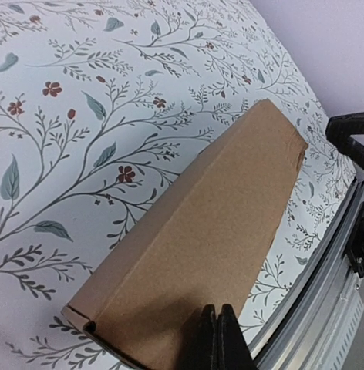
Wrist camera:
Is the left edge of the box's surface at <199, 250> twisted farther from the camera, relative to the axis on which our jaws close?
Nope.
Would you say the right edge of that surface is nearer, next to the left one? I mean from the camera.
Nope.
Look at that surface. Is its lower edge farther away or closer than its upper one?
Closer.
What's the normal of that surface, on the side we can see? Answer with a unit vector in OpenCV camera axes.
x=0.47, y=-0.37, z=-0.80
